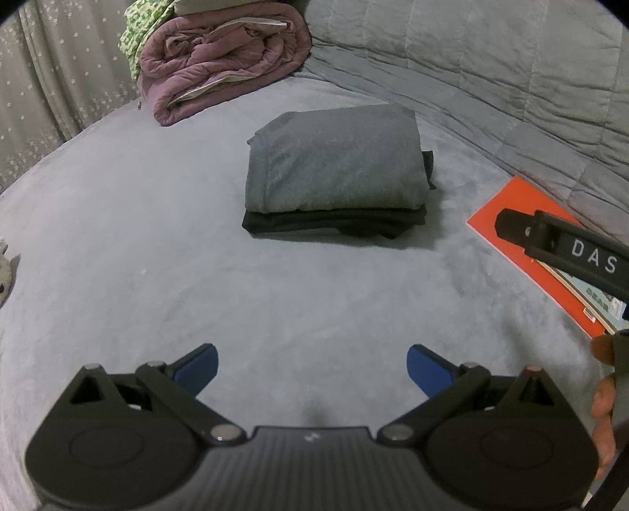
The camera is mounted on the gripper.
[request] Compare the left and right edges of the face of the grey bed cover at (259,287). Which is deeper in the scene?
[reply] the left edge
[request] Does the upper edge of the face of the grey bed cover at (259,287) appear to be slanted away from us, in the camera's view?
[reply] yep
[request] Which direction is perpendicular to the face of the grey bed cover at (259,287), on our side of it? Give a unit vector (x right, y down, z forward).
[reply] (-0.10, -0.64, -0.76)
